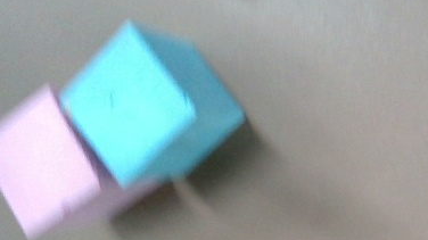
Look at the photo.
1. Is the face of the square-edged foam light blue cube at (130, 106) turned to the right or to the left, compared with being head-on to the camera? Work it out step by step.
Normal (right, down, forward): [-0.48, 0.00, -0.88]
Result: left
